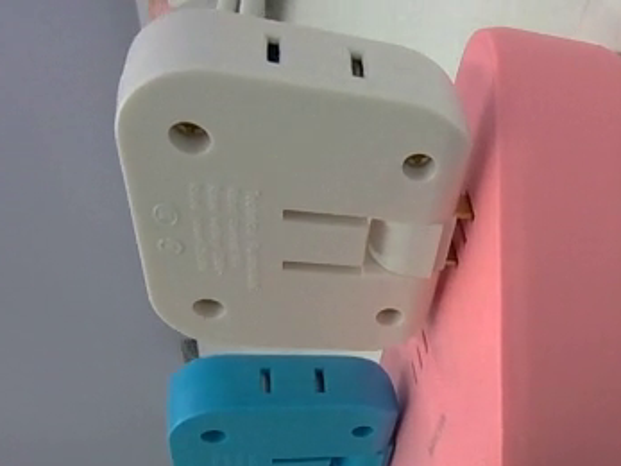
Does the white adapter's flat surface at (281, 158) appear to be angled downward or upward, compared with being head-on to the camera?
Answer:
Down.
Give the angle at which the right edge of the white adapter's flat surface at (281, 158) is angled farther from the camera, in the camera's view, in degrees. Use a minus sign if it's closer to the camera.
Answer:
0
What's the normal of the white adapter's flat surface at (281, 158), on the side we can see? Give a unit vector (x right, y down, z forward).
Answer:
x=0.03, y=0.69, z=-0.72
